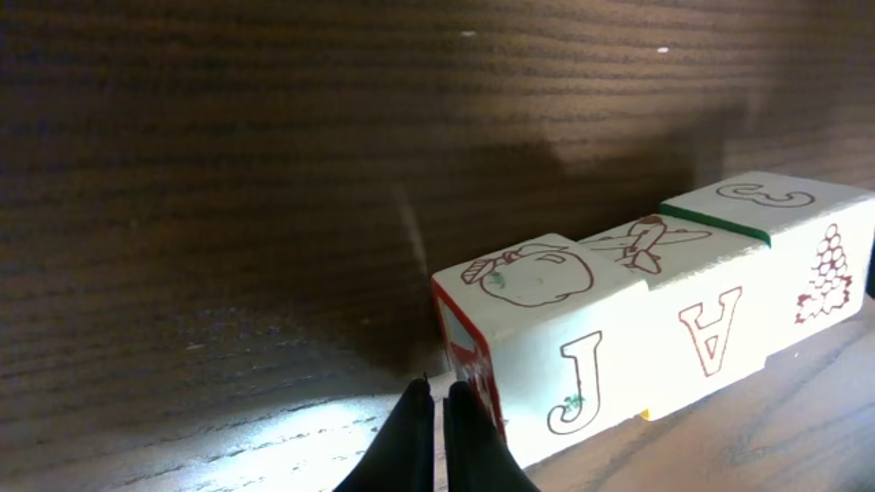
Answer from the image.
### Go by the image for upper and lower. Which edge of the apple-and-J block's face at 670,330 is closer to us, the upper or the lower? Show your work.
Normal (right, down, forward): x=0.32, y=0.27, z=-0.91
Result: The upper edge.

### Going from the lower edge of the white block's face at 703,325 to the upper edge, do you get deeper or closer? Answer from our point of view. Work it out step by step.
Normal (right, down, forward): x=0.32, y=0.27, z=-0.91
Result: Closer.

